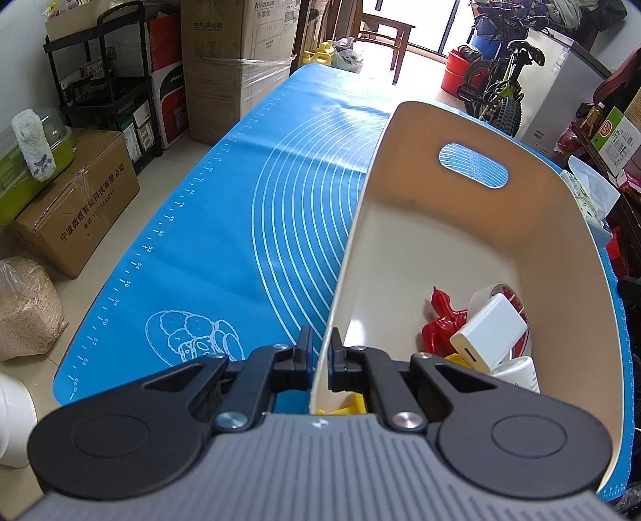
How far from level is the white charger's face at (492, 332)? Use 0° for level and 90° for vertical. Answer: 11 degrees
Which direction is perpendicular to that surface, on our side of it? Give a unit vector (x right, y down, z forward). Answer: x=0.01, y=-0.44, z=-0.90
